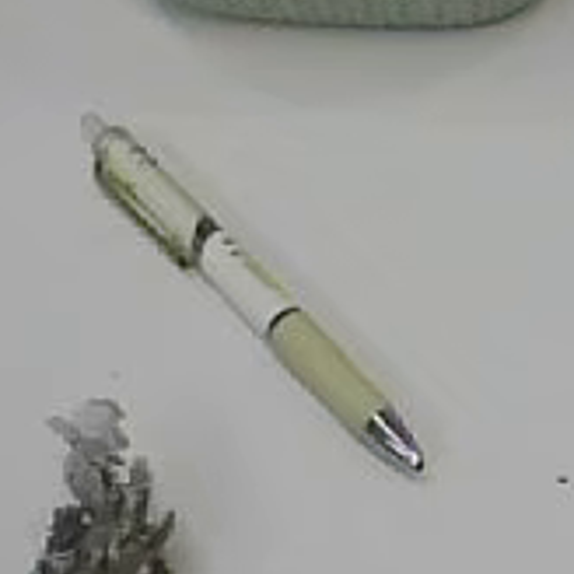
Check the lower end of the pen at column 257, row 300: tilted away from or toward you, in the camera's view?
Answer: toward
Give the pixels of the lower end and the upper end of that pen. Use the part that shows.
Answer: column 424, row 471 and column 81, row 120
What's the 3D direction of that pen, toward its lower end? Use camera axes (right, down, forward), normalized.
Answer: [0.57, 0.58, -0.59]
